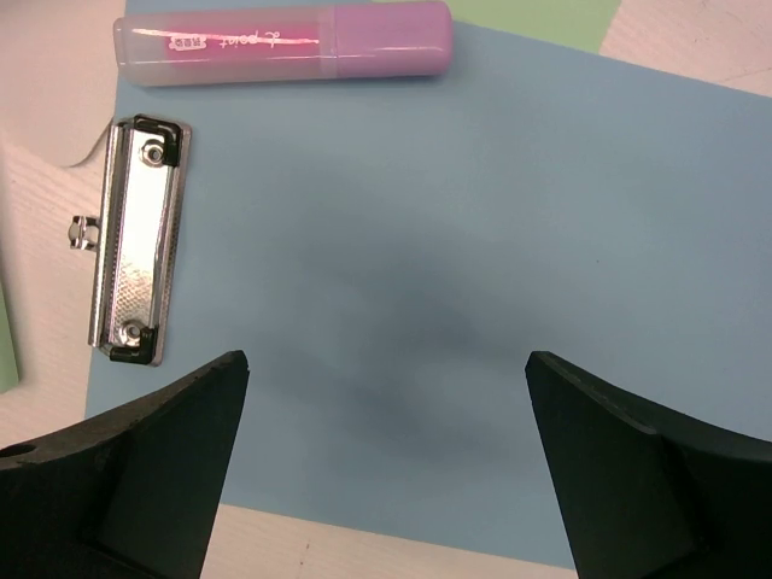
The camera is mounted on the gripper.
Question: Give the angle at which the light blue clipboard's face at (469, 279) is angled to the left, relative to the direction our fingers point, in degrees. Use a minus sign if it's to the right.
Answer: 0

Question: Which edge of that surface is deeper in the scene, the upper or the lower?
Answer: Lower

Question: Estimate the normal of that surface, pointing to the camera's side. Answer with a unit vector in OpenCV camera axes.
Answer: x=0.00, y=0.17, z=-0.99

